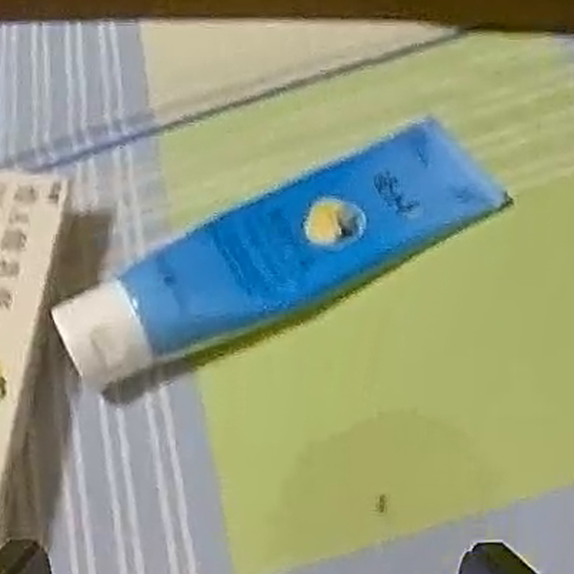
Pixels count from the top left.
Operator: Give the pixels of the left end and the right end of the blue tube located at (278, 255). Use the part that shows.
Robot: (69, 356) and (487, 154)
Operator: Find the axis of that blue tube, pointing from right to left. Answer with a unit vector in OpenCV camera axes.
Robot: (-0.85, 0.42, -0.30)
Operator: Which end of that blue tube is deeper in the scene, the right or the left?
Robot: Right
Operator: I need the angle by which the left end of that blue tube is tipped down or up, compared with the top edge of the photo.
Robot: Down by 26°
